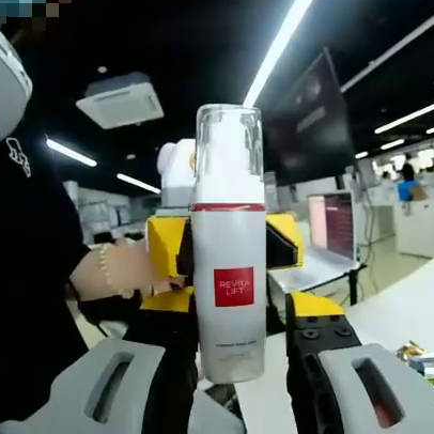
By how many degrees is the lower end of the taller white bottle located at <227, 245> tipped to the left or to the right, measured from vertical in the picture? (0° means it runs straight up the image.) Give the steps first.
Ends: lower <231, 383>; upper <228, 105>
Result: 1° to the right
